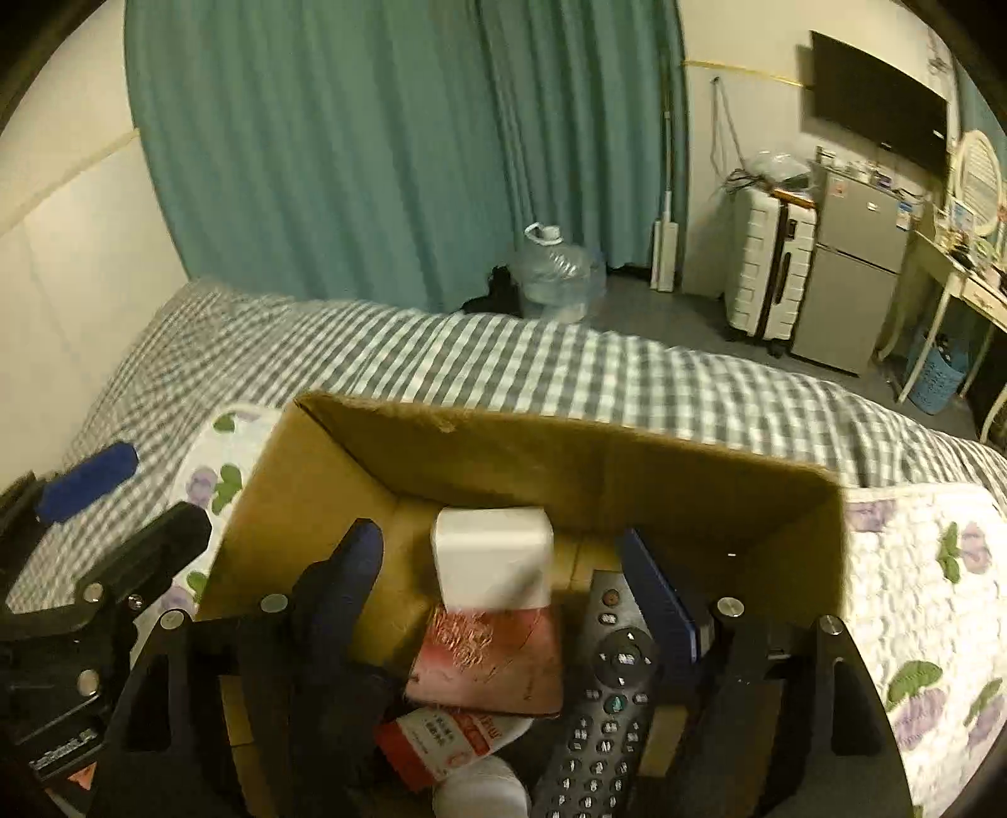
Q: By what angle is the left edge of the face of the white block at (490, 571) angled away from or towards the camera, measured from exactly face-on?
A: 5 deg away from the camera
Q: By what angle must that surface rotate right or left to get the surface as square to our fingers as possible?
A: turn it 3 deg right
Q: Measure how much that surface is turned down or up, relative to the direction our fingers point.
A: 1 deg up
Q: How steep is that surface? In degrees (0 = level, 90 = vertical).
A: 56 deg
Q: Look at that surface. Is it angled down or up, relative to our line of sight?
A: down
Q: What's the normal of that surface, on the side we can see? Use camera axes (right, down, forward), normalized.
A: [-0.04, 0.20, -0.98]
